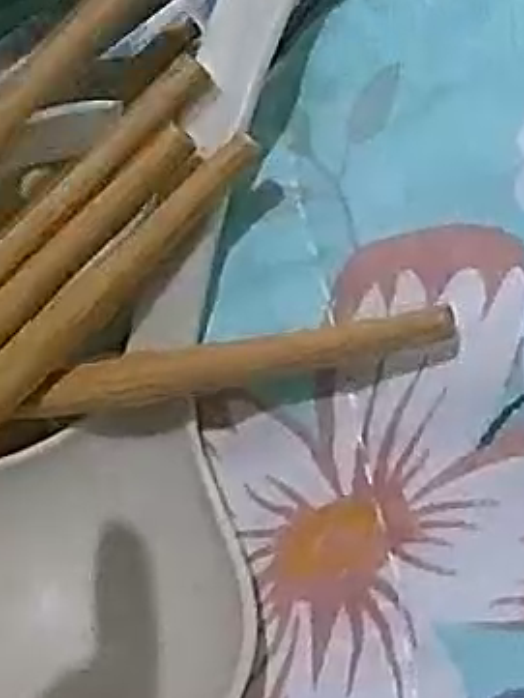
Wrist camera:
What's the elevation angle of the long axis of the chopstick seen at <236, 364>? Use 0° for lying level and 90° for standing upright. 6°.
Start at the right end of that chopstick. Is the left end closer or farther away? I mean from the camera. Farther away.
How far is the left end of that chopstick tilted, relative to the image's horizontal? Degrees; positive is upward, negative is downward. -10
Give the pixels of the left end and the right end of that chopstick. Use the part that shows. <17, 398> and <454, 321>
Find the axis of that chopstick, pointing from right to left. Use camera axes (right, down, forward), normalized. (-0.94, 0.18, 0.29)
